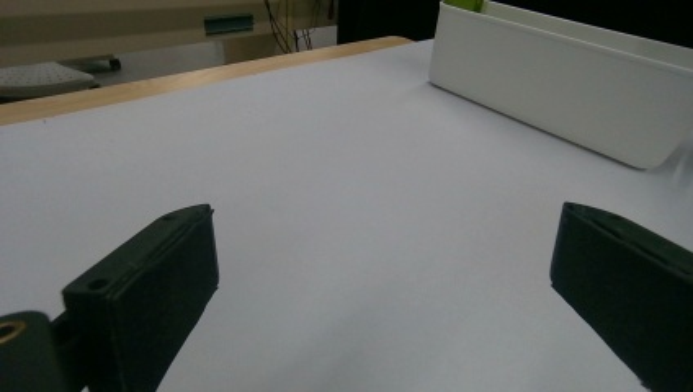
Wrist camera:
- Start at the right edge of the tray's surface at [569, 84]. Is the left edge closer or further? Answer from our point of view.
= further
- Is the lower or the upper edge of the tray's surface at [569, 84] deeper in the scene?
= the lower edge
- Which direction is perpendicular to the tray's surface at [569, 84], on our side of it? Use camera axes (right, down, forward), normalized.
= (-0.70, 0.43, -0.57)
